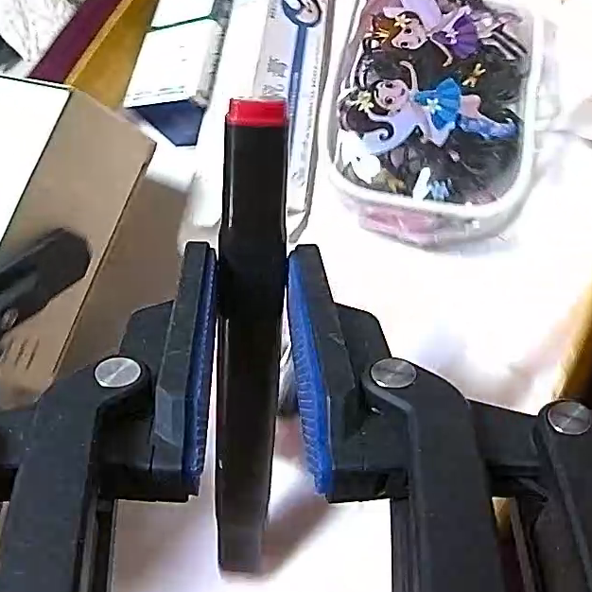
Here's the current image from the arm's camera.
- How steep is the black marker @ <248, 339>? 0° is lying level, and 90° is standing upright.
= 33°
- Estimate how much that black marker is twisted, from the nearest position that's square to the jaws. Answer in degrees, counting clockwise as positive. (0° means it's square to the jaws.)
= 1
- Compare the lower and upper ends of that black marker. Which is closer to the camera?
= upper
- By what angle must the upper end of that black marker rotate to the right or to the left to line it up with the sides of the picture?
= turn it left by 2°
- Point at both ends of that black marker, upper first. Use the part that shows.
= <255, 98> and <240, 576>
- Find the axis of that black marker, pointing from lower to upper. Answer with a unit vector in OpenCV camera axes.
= (0.04, -0.93, -0.37)
